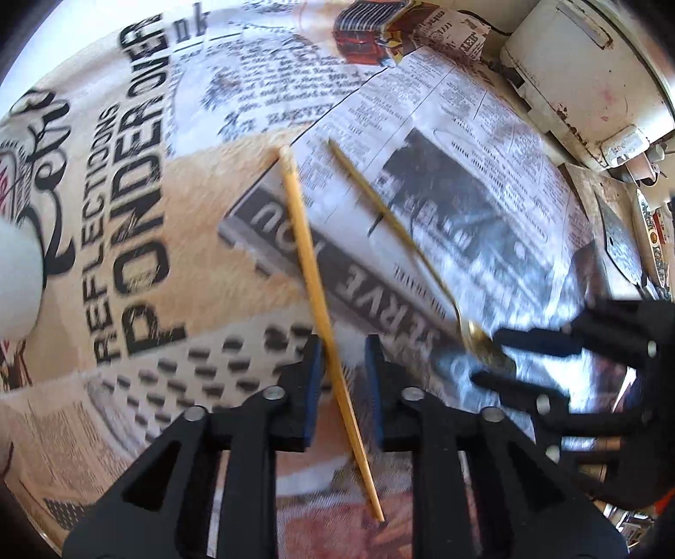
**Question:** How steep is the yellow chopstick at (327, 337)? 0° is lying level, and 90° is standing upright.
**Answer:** 1 deg.

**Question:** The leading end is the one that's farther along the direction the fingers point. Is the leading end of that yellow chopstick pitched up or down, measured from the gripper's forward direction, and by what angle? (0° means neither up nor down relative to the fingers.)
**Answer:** 67 deg up.

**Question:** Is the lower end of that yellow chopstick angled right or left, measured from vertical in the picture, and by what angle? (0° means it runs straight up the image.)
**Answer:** 14 deg right.

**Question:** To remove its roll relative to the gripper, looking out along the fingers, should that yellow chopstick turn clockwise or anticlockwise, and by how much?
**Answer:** Turn it 16 deg clockwise.

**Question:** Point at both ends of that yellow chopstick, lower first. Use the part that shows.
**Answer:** (381, 522) and (284, 146)

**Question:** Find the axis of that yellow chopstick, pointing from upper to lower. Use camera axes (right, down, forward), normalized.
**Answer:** x=0.24, y=0.96, z=-0.13

